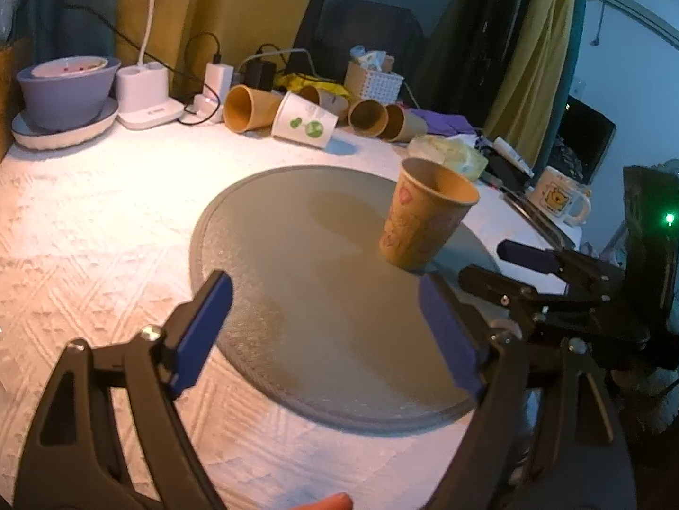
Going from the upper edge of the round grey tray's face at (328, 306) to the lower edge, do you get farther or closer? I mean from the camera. closer
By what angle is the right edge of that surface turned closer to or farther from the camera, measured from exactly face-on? farther by 18°
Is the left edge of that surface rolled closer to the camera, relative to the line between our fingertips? yes
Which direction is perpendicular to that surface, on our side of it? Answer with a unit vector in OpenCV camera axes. (0.28, -0.70, -0.66)
